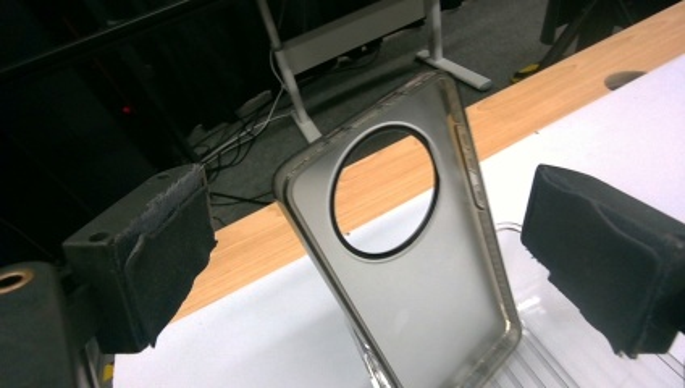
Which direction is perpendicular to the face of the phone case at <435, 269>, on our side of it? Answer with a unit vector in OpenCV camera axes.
(0.51, 0.26, -0.82)
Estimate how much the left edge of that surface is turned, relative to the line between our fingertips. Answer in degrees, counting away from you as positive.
-31
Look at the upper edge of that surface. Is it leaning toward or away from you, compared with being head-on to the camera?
Toward
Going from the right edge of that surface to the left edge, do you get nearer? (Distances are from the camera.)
Yes
